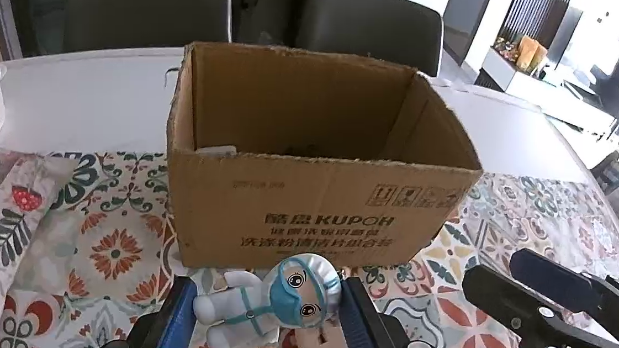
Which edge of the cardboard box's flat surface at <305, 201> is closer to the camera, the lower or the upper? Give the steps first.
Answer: Normal (right, down, forward): [0.14, 0.74, -0.66]
Result: Upper
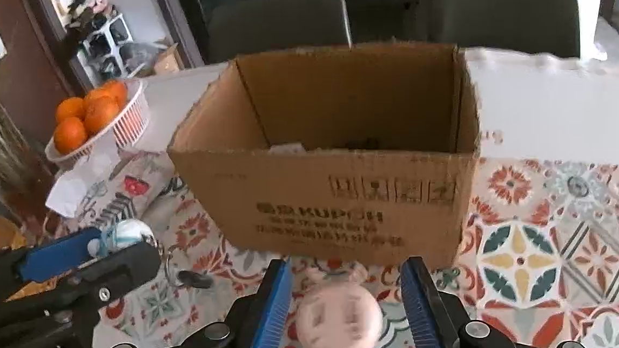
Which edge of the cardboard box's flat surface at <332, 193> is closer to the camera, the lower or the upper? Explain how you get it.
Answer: Normal (right, down, forward): [-0.27, 0.74, -0.62]
Result: Upper
